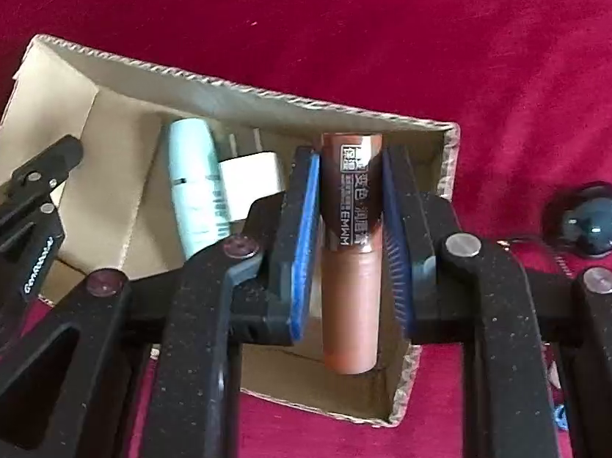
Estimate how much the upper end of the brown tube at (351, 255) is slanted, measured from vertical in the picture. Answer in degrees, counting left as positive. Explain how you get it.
Ends: upper (349, 133); lower (352, 375)
Result: 1

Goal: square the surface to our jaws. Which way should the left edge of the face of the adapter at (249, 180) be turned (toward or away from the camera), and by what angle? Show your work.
Normal (right, down, forward): x=-0.13, y=0.12, z=-0.99
Line between the fingertips: x=1.00, y=0.02, z=-0.09
Result: turn it 2° toward the camera

